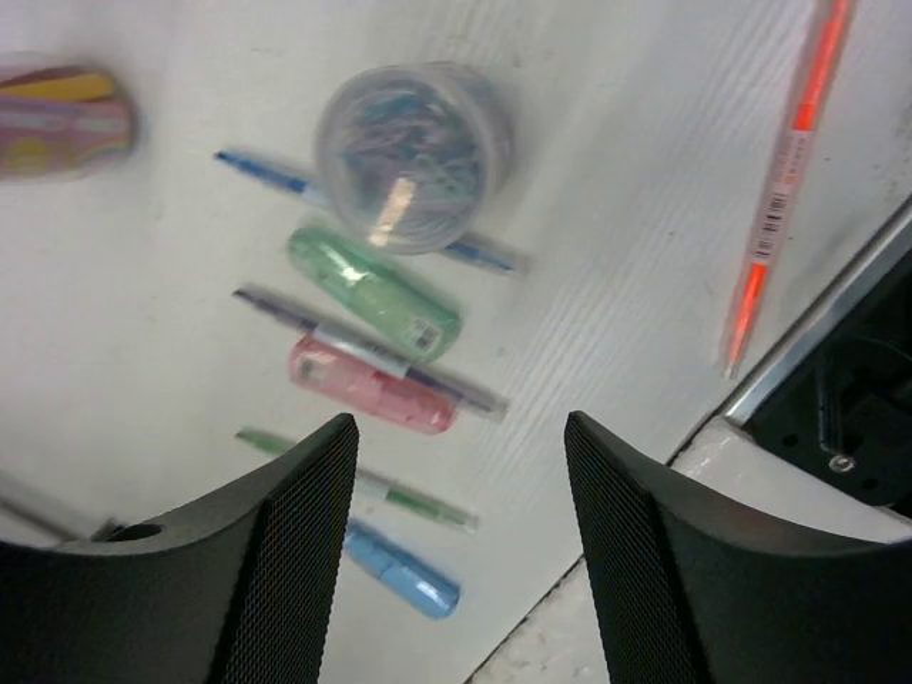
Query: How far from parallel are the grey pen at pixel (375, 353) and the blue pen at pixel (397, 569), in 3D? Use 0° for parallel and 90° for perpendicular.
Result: 12°
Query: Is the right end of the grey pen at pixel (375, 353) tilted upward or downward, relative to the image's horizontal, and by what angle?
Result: 25° down
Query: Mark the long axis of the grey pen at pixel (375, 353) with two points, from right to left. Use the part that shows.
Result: (504, 414) and (236, 288)
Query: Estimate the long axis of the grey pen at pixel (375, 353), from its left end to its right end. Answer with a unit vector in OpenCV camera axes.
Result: [0.91, 0.42, -0.03]
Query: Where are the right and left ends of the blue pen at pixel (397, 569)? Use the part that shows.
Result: (454, 610) and (341, 530)
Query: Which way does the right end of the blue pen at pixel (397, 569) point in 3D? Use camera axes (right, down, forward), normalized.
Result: [0.80, 0.59, 0.01]
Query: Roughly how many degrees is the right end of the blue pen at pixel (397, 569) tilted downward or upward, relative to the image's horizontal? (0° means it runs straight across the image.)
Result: 35° down
